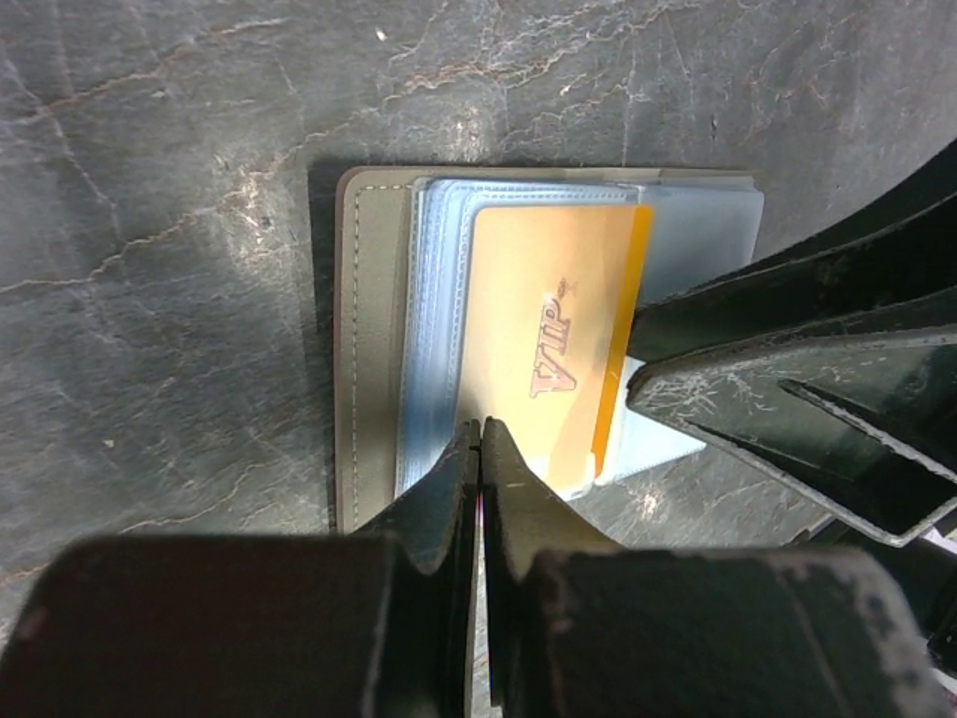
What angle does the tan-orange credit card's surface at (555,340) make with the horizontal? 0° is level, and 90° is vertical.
5°
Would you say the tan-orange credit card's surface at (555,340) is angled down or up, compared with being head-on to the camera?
Down
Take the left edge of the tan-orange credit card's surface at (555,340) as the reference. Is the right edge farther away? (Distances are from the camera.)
Yes
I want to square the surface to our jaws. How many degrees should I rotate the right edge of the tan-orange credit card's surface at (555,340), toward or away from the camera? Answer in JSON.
{"turn": "toward", "degrees": 32}
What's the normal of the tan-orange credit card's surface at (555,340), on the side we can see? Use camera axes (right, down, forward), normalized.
x=0.52, y=0.37, z=-0.77
